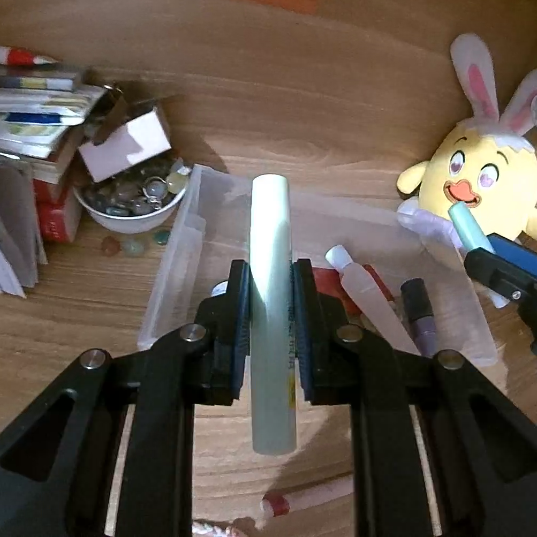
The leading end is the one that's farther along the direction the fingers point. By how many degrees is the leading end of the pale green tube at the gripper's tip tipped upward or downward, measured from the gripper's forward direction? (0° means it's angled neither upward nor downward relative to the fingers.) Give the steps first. Ends: upper 271,174; lower 271,454
Axis, lower to upper (right, down, forward): (0.00, -0.96, 0.27)
Fingers: (0.00, -0.49, 0.87)
Result: 45 degrees up
